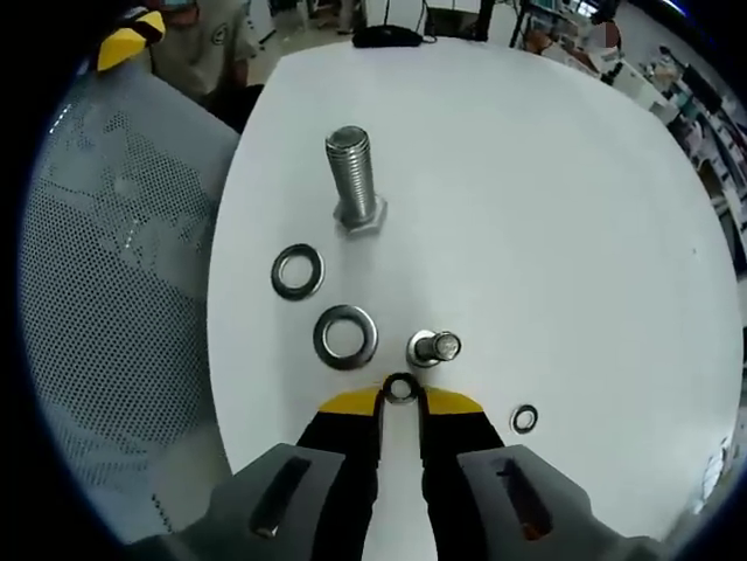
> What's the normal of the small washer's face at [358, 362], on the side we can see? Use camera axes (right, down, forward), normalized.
x=-0.07, y=-0.28, z=-0.96
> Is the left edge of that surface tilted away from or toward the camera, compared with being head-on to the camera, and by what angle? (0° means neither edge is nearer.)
away by 8 deg
